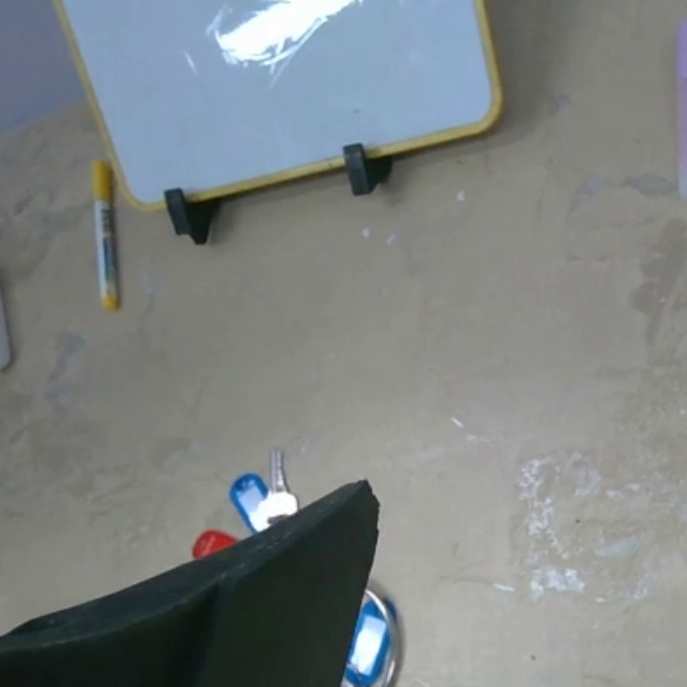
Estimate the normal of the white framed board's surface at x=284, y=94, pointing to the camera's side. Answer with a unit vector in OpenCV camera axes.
x=-0.51, y=0.23, z=-0.83

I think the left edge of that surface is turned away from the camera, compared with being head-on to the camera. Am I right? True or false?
True

